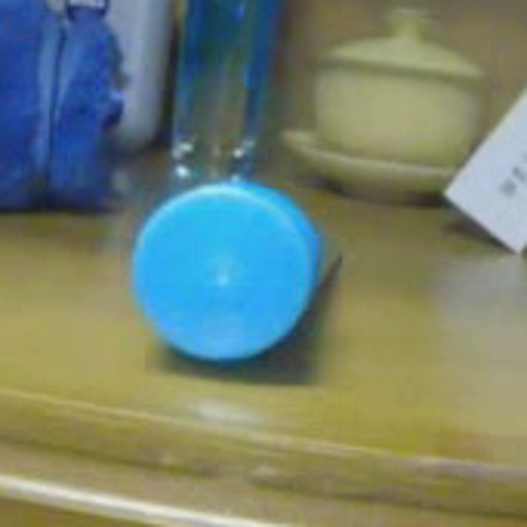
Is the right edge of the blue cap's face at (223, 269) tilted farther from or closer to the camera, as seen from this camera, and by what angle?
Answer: 4° closer to the camera
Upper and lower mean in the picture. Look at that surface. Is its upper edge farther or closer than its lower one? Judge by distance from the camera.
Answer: closer
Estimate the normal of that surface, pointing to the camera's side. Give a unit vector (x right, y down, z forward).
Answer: [-0.02, 0.22, -0.98]
